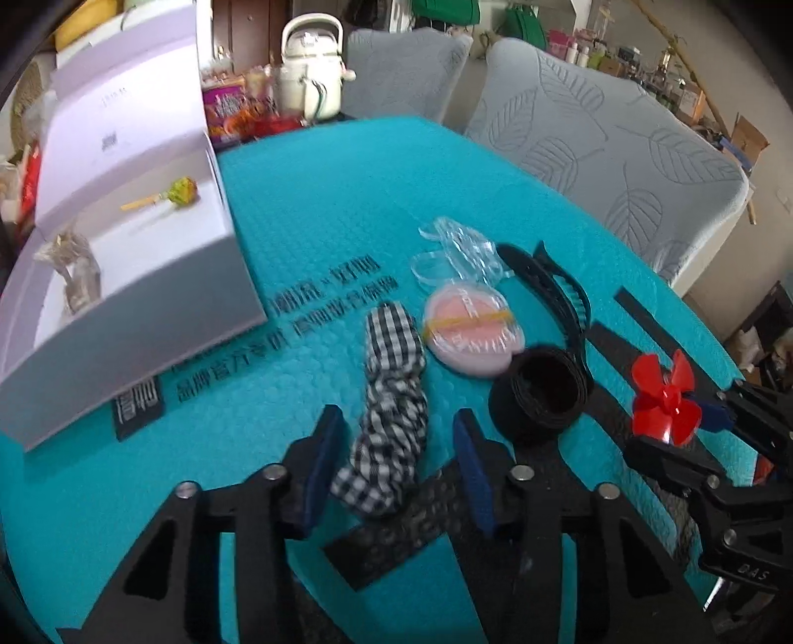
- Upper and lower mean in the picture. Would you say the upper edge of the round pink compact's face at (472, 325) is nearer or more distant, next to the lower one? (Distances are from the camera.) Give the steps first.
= Normal (right, down, forward): [0.10, -0.61, -0.79]
Result: more distant
